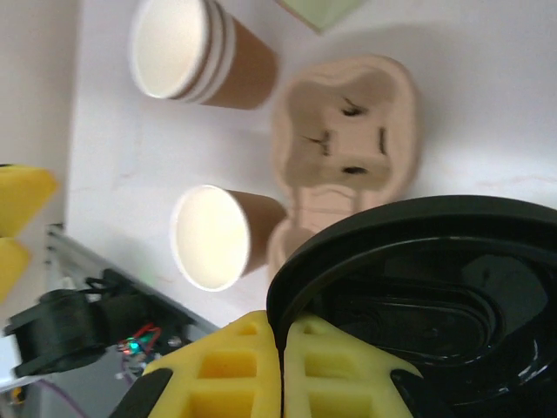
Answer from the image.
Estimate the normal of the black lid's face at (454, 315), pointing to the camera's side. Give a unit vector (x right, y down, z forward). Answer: [-0.19, 0.44, -0.88]
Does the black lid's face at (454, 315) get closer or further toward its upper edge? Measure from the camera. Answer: Closer.
